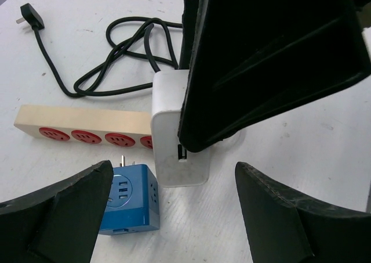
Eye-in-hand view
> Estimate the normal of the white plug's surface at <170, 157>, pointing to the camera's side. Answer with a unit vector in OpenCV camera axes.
x=0.12, y=0.52, z=-0.85
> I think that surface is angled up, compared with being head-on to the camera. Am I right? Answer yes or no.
No.
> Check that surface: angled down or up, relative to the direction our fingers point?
Up.
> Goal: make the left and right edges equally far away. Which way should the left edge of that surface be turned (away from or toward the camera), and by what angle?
Turn it 4° away from the camera.
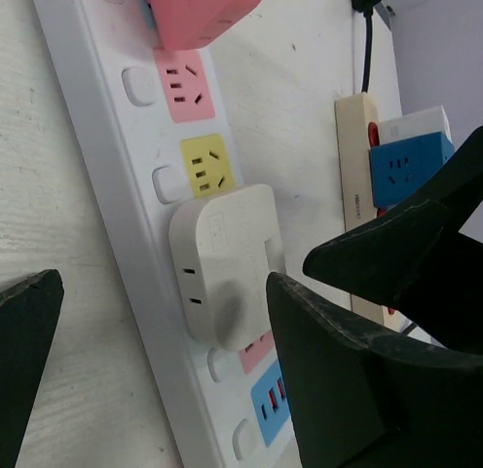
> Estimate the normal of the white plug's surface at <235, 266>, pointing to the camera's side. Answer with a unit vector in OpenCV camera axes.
x=0.75, y=-0.02, z=-0.66
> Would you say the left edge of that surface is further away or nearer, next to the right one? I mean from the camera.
Nearer.
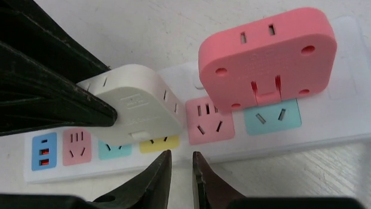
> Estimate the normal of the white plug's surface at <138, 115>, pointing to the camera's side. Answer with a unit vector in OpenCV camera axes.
x=-0.01, y=0.80, z=-0.60
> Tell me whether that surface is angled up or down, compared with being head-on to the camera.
Down.
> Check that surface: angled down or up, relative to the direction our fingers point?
Down.
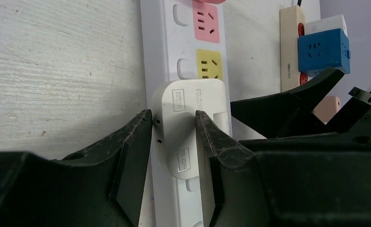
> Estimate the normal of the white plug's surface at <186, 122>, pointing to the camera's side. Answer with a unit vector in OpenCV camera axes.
x=0.56, y=0.03, z=-0.83
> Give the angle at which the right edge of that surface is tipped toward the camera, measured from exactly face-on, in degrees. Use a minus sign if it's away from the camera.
-34
